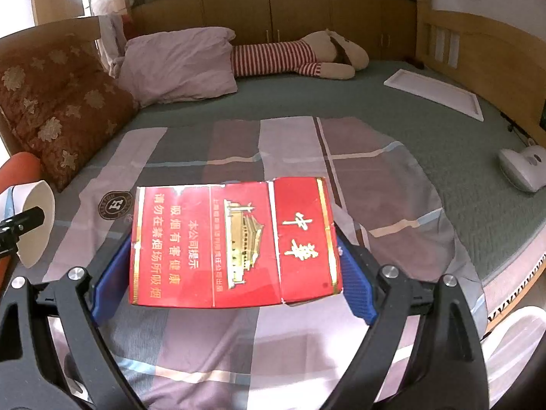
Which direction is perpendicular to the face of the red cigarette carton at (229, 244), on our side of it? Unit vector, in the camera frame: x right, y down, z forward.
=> x=0.15, y=-0.37, z=-0.92
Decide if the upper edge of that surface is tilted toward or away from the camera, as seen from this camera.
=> Away from the camera
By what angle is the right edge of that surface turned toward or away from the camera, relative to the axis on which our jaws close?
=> 0°
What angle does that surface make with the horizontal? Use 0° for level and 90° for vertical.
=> 24°
